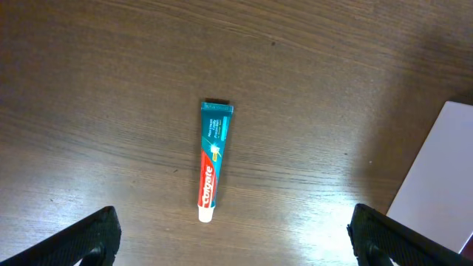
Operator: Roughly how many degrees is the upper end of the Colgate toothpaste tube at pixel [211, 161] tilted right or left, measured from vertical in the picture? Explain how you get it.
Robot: Ends: upper [217, 103]; lower [205, 222]
Result: right by 6°
